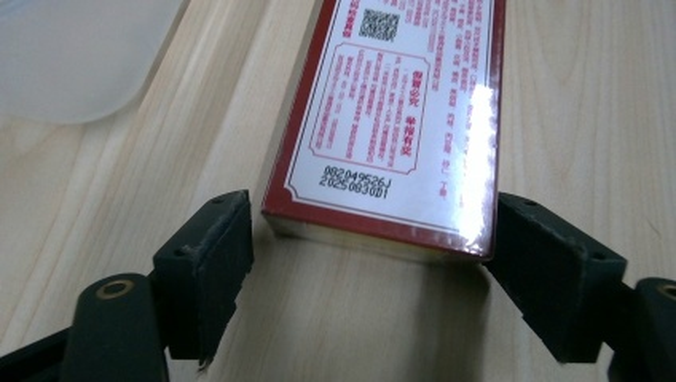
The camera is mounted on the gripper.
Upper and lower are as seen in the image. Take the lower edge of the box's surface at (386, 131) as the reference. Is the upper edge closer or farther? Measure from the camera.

Farther

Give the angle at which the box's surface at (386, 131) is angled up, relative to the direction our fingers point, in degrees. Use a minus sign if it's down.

35

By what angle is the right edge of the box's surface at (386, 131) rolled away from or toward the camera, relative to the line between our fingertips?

1° away from the camera

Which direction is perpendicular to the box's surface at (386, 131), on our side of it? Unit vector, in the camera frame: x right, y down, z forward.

[0.02, -0.30, -0.95]

